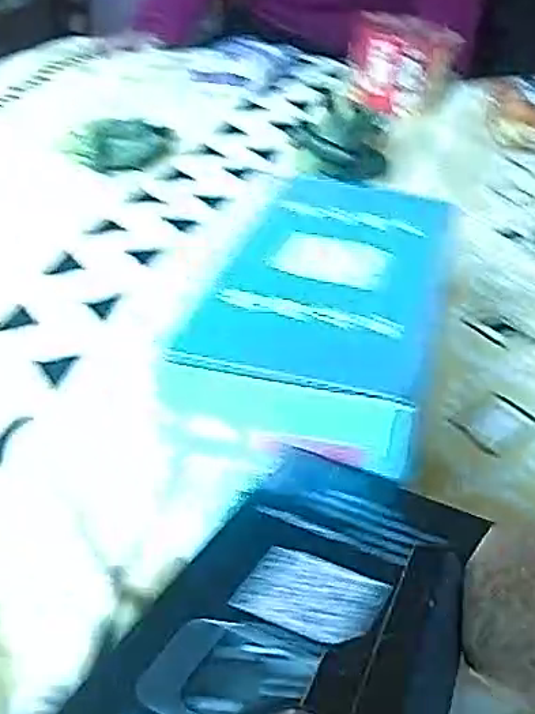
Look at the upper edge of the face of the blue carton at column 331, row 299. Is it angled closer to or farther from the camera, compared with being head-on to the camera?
Farther from the camera
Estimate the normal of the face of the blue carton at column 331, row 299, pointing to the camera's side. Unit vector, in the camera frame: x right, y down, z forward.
(0.04, -0.84, -0.53)
